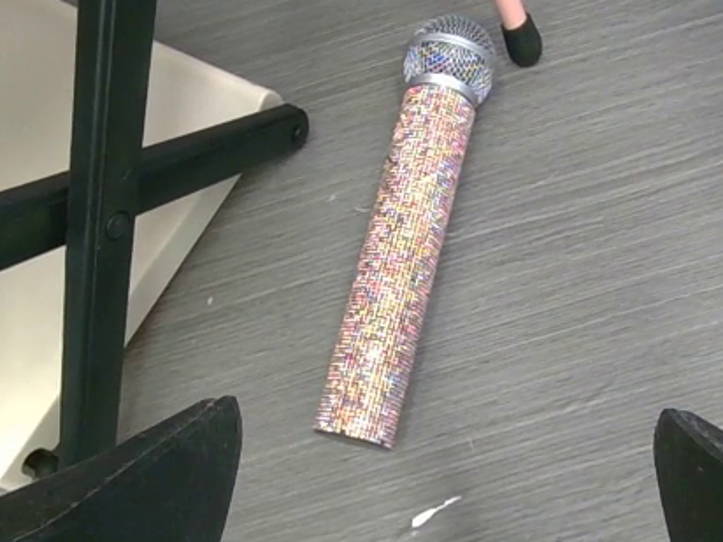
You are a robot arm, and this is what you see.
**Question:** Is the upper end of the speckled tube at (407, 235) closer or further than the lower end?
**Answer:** further

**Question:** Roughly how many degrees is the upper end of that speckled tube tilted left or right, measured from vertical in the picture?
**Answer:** 15° right

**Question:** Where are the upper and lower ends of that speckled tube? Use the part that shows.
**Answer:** (465, 18) and (353, 439)

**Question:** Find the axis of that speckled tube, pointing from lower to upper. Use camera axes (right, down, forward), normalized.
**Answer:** x=0.26, y=-0.91, z=0.31

